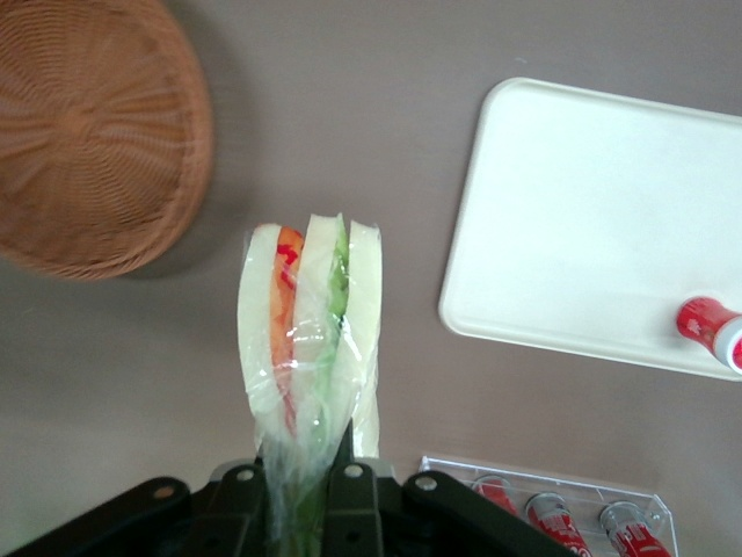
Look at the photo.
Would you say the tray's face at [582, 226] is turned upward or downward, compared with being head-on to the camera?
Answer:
Down.
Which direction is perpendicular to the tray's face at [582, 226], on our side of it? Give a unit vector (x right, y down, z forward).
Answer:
(-0.04, 0.28, -0.96)
